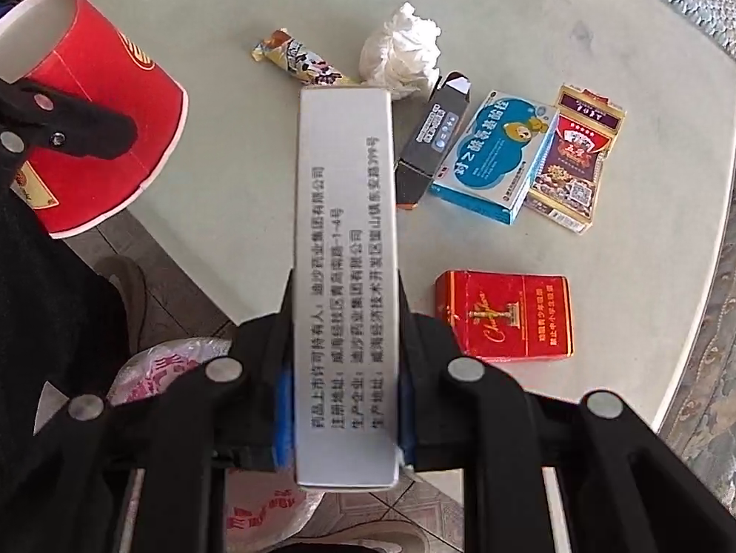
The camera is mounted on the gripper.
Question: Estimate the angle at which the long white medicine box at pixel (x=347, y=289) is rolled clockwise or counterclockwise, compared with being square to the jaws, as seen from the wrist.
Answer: 0°

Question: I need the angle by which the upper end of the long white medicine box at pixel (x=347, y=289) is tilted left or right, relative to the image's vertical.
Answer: 0°

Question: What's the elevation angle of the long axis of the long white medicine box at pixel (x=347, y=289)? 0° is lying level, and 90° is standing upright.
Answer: 11°

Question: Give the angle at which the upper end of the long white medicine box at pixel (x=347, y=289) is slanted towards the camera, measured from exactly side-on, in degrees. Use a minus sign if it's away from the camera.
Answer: -5

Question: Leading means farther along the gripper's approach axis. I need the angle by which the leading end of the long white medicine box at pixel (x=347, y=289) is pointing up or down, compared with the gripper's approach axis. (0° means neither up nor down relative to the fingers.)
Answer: 56° up

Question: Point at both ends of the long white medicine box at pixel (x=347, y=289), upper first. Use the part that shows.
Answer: (x=346, y=86) and (x=347, y=489)

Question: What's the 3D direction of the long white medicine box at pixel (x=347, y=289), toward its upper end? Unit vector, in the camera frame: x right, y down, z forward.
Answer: x=-0.01, y=-0.99, z=0.11

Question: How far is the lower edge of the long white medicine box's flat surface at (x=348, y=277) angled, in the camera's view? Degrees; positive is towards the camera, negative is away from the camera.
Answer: 6

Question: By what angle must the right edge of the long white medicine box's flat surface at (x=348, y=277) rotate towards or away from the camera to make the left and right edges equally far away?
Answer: 0°

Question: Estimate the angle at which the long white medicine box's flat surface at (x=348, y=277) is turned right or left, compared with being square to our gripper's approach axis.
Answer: 0°

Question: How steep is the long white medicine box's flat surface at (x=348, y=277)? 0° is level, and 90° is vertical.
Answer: 12°

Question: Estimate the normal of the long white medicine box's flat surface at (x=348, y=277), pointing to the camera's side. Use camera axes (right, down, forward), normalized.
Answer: x=0.05, y=-0.10, z=-0.99

